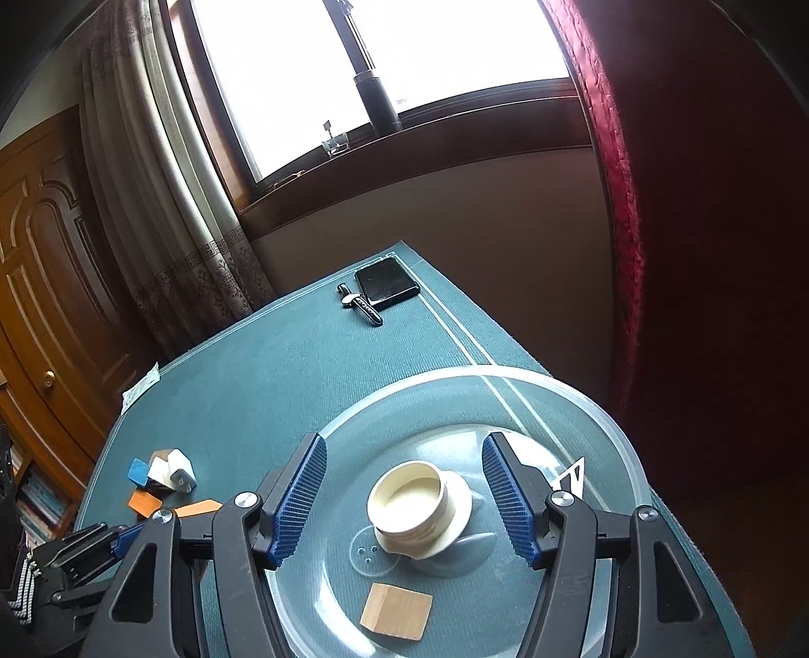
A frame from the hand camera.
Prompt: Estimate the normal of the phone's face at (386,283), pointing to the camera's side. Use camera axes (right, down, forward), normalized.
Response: x=-0.31, y=-0.80, z=-0.52

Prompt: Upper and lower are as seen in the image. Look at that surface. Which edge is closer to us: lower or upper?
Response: lower

